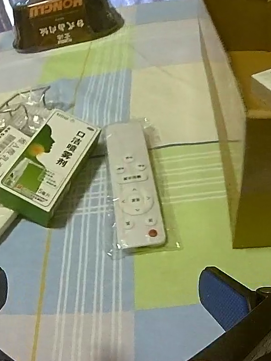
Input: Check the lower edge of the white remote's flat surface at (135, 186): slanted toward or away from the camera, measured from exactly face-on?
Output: Toward.
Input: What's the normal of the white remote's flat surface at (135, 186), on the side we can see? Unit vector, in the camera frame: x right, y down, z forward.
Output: (-0.09, -0.62, -0.78)
